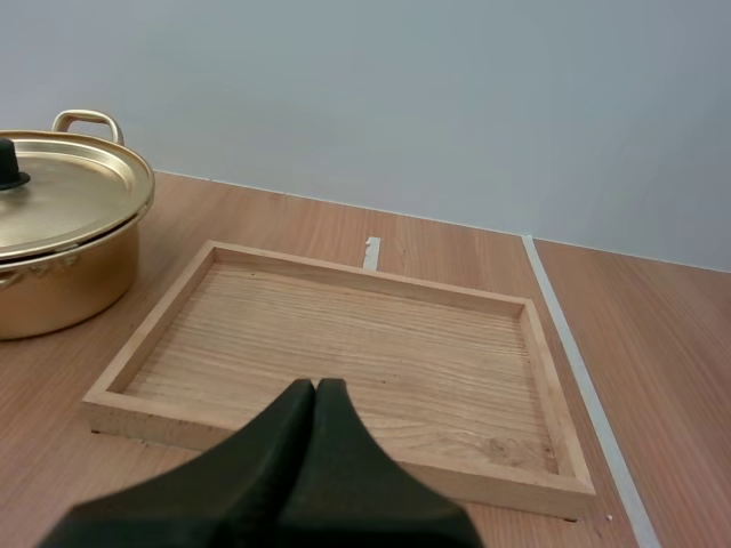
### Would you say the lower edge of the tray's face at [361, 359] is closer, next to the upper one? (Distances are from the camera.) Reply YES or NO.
YES

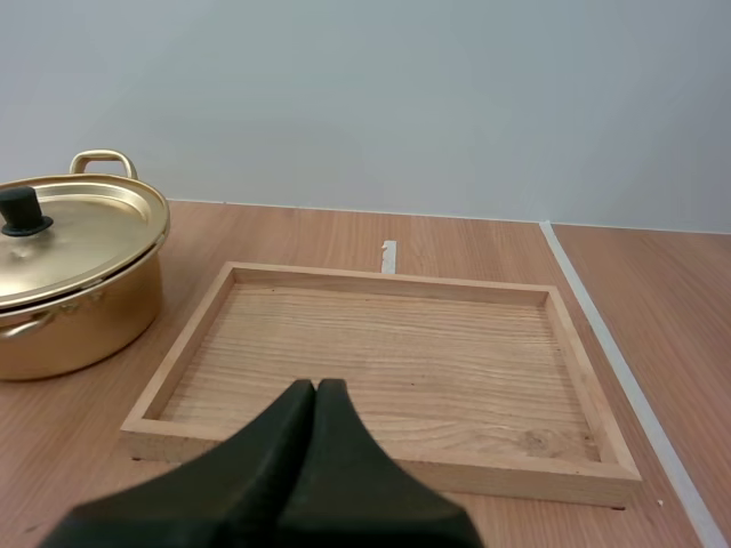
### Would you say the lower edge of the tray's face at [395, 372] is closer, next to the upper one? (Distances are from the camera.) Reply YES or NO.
YES

